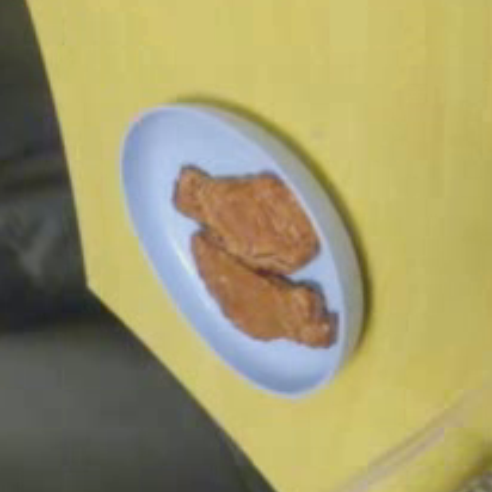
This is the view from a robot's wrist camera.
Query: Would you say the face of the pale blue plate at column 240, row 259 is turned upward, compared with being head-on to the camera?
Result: No
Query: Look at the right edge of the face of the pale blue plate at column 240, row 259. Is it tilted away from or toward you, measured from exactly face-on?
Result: Toward
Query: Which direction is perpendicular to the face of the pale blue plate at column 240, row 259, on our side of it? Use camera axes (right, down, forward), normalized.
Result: x=-0.81, y=0.25, z=-0.52
